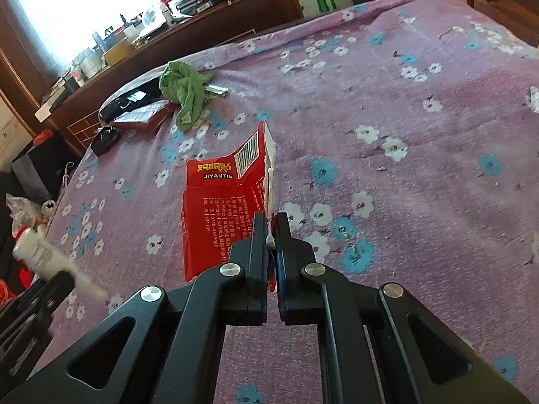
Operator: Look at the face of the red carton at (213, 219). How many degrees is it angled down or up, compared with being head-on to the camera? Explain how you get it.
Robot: Normal (right, down, forward): [0.03, -0.45, -0.89]
Result: 23° up.
